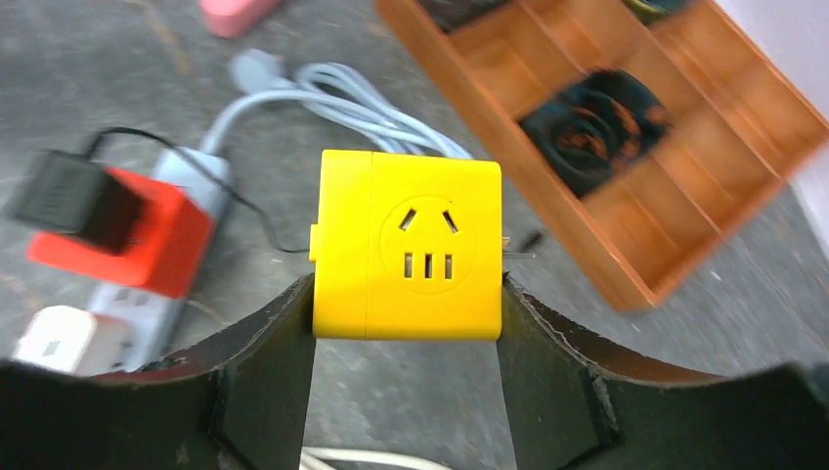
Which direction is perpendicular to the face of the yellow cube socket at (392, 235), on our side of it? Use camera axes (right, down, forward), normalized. x=0.16, y=-0.16, z=-0.97
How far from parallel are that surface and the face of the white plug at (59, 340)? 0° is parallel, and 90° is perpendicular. 6°
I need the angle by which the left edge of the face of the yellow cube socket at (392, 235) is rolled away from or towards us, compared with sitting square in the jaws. 9° towards us
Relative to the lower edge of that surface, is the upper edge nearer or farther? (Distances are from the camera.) Farther
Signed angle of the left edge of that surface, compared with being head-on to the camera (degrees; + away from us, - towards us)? -6
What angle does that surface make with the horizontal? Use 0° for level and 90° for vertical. 6°
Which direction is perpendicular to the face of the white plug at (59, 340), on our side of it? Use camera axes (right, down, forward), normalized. x=0.15, y=-0.26, z=-0.95
